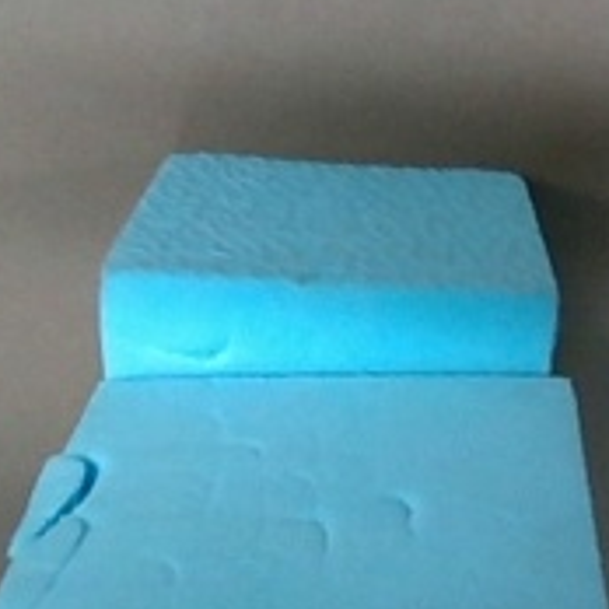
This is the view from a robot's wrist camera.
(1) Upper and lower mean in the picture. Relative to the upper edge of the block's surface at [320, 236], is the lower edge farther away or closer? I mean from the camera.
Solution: closer
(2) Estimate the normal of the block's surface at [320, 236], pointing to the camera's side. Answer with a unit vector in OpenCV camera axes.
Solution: [0.04, -0.93, -0.36]
